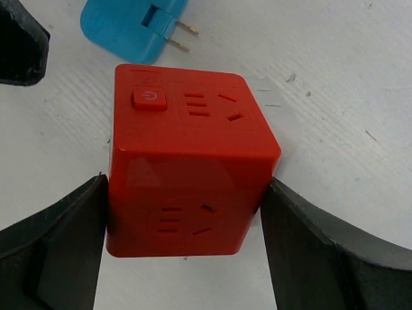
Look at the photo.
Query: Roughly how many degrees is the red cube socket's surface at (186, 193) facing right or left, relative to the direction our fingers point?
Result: Right by 8°.
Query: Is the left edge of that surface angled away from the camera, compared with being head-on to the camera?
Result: No.
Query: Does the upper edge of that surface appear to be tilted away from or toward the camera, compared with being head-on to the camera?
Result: Toward.
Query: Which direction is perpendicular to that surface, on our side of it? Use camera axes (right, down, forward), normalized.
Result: x=0.17, y=0.62, z=-0.77
